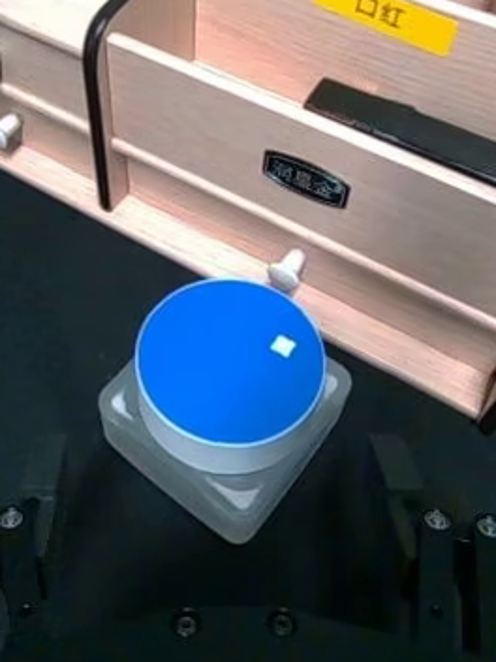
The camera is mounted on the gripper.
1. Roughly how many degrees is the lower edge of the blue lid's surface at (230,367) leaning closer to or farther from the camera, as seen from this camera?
29 degrees closer to the camera
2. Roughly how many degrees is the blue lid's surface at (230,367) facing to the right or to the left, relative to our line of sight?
1 degree to the right
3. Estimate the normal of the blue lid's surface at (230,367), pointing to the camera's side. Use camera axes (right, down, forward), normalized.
[0.03, -0.52, -0.85]
